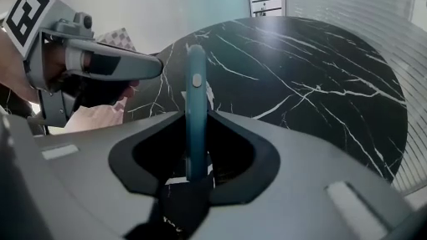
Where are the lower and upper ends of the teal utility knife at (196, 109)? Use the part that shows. (196, 181) and (196, 45)
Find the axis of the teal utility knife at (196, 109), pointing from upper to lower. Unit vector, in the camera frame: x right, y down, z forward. x=0.01, y=0.99, z=0.14
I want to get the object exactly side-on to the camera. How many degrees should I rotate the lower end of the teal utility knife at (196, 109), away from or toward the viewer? Turn it toward the viewer by 5°.
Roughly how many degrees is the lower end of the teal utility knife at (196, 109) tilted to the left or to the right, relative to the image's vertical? 0°.
